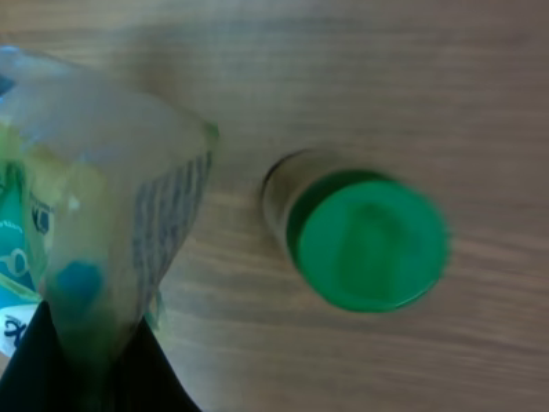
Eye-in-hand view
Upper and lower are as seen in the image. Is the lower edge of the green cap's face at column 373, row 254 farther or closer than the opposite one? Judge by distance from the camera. farther
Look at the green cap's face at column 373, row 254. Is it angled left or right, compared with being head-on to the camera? right
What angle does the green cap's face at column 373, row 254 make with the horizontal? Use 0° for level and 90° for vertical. 12°
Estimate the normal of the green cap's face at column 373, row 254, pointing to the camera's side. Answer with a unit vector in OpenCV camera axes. (0.12, 0.13, -0.98)
